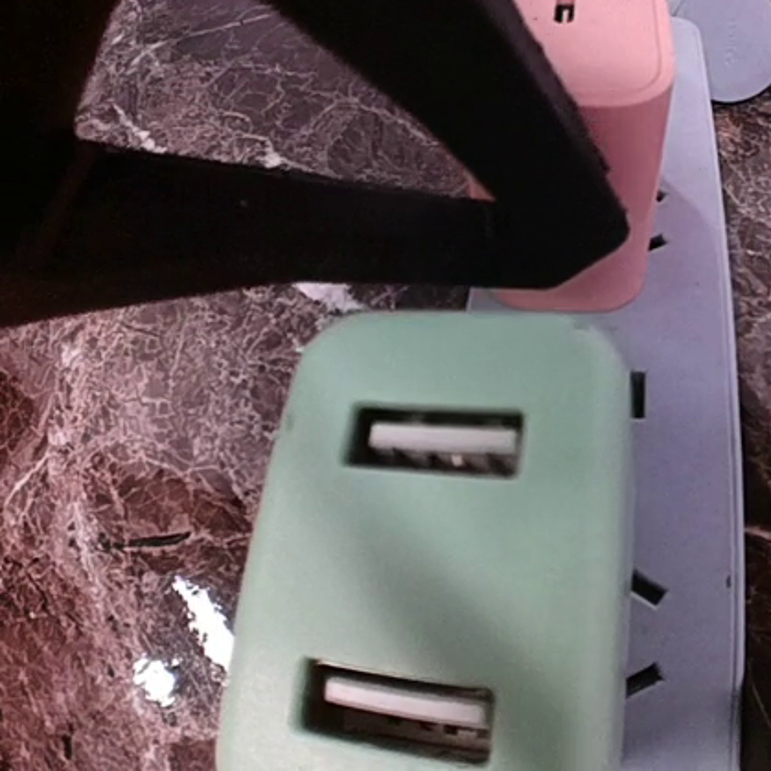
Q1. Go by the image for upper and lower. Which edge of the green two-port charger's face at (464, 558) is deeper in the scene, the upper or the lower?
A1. Upper.

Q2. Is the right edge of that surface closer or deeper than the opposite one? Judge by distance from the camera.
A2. Closer.

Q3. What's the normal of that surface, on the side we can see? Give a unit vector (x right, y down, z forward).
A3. (-0.34, -0.45, -0.83)

